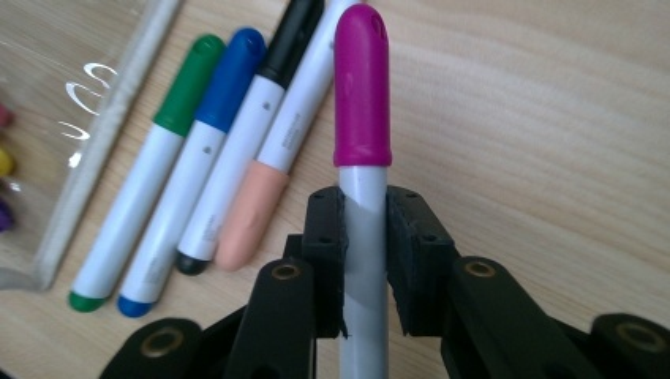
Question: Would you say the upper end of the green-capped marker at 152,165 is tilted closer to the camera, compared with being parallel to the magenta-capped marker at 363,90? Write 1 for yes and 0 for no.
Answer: 1

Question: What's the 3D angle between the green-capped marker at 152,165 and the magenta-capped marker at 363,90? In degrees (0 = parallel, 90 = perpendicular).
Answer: 28°

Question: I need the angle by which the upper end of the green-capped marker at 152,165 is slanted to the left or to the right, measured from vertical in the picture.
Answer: 25° right

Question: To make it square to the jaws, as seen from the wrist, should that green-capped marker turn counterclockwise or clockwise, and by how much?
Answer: turn it 26° CCW

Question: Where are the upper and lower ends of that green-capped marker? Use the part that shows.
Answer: 214,35 and 83,312

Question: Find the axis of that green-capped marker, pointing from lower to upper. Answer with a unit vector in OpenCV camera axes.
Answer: x=0.43, y=-0.90, z=0.00

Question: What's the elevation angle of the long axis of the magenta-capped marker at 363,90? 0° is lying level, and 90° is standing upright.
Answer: 7°

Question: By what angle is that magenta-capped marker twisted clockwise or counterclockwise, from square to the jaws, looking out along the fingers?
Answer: 3° CCW

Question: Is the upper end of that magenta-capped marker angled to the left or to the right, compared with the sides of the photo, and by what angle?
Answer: 3° left

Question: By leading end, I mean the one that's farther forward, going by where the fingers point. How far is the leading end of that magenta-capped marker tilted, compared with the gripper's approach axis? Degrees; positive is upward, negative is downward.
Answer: 74

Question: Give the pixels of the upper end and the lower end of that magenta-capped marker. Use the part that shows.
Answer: 358,5 and 366,165

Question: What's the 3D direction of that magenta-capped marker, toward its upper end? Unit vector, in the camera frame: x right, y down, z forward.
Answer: x=-0.05, y=-1.00, z=-0.03

